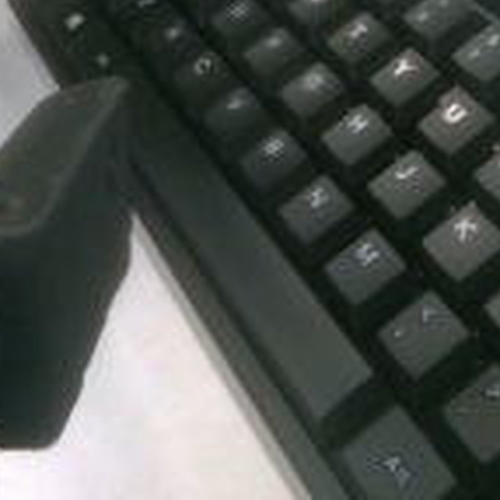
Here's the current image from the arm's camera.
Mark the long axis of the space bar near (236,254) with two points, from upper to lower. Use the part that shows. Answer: (128,98) and (353,422)
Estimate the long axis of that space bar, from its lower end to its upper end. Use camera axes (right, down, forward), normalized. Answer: [-0.50, -0.68, 0.54]
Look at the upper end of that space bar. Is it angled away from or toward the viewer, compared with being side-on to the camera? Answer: Away
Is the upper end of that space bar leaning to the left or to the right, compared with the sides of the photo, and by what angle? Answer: 35° left
